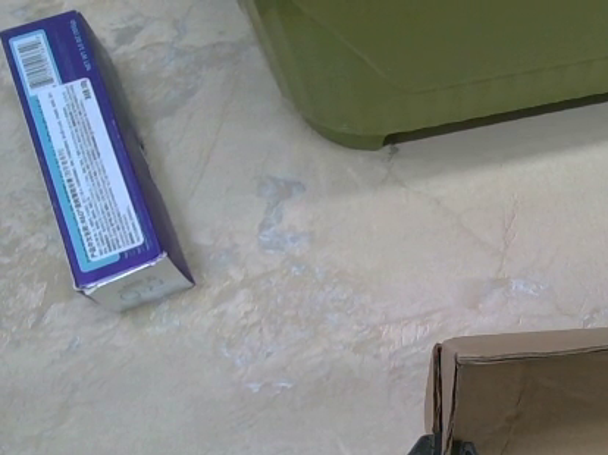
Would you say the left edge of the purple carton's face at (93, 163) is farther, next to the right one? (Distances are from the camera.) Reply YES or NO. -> YES
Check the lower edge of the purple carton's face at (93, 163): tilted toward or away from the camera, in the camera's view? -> toward the camera
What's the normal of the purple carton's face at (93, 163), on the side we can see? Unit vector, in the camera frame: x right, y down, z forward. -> x=-0.21, y=-0.47, z=-0.86
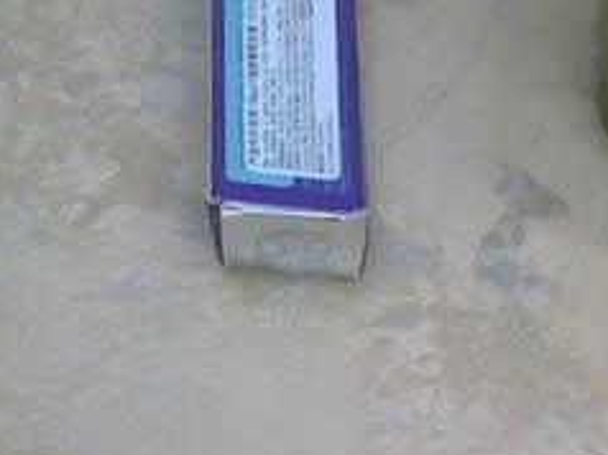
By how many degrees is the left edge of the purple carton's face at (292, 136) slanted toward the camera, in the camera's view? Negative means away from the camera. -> 2
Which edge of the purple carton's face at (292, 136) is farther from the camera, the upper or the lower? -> the upper edge
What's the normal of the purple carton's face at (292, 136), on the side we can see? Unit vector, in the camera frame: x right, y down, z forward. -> x=0.03, y=-0.55, z=-0.84
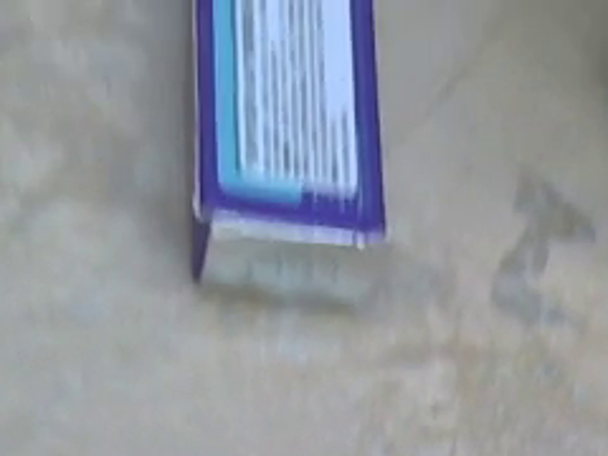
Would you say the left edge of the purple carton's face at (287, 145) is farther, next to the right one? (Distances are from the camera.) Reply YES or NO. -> NO
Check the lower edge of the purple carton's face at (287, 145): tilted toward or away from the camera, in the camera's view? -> toward the camera
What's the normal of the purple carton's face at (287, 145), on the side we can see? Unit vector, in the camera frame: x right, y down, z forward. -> x=0.17, y=-0.50, z=-0.85
